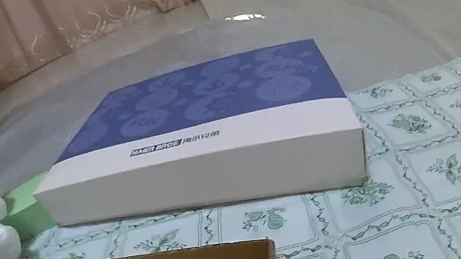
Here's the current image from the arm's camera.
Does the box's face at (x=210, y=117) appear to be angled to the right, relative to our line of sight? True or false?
False.
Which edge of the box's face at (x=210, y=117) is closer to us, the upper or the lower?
Lower.
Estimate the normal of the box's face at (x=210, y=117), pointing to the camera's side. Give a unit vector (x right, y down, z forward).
(-0.29, -0.83, -0.47)
